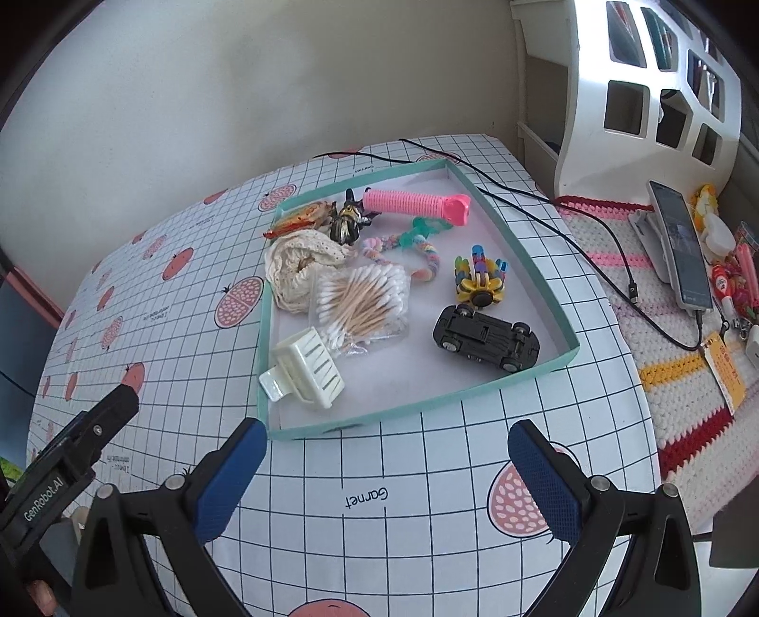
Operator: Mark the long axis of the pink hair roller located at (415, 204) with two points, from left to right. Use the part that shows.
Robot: (362, 199) and (468, 213)
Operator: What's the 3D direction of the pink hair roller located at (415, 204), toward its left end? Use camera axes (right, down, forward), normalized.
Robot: x=-0.93, y=-0.22, z=0.31
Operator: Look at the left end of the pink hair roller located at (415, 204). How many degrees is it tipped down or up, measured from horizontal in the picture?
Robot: 8° up
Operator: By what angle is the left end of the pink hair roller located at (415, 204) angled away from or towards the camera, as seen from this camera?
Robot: 15° away from the camera
